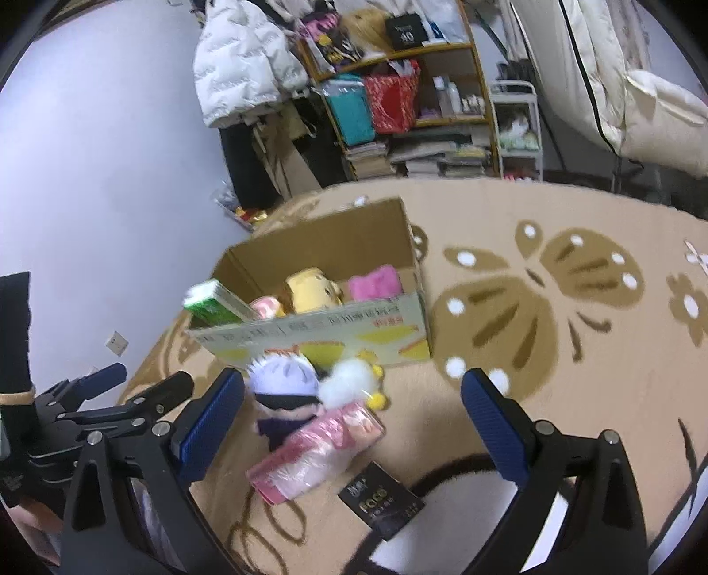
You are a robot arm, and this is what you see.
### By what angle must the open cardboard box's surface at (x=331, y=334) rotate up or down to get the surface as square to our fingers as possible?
turn it up by 35°

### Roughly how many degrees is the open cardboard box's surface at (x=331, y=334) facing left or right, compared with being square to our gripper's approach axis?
left by 2°

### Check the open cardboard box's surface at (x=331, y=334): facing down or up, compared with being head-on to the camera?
down

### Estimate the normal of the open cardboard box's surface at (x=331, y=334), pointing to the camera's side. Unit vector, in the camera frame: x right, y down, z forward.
(-0.02, 0.74, -0.67)

